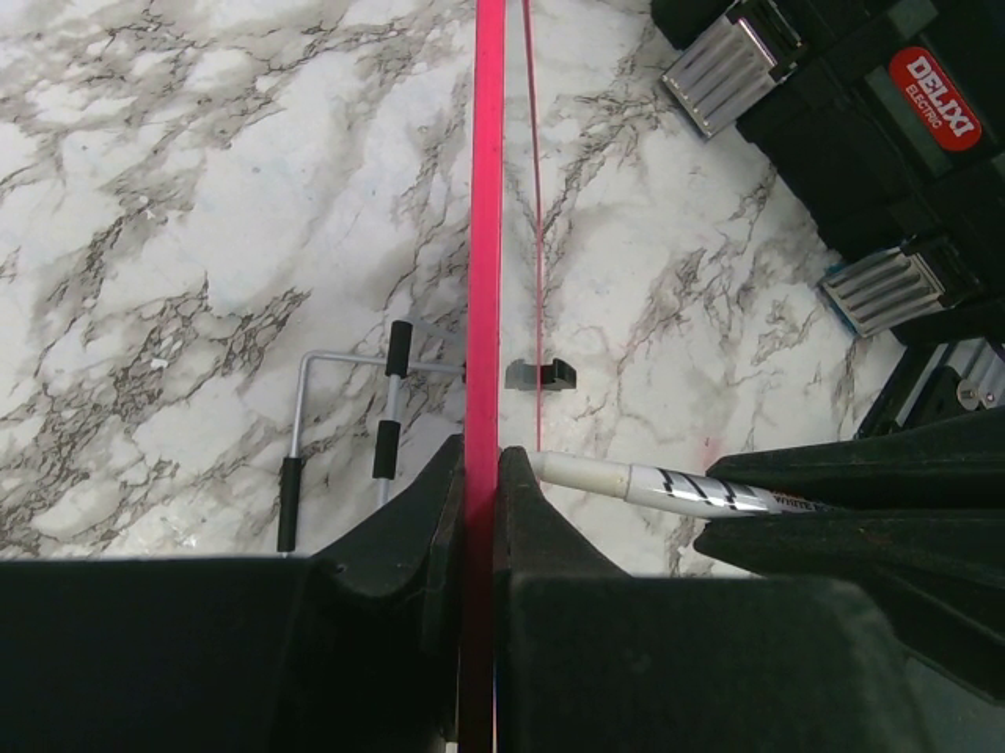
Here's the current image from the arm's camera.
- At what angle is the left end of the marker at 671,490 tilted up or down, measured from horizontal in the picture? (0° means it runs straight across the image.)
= 9° up
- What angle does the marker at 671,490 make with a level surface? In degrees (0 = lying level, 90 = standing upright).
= 28°
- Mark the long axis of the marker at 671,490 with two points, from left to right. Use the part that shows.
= 527,467 and 833,515
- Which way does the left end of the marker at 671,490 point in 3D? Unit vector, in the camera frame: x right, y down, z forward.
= x=-0.98, y=-0.13, z=0.16
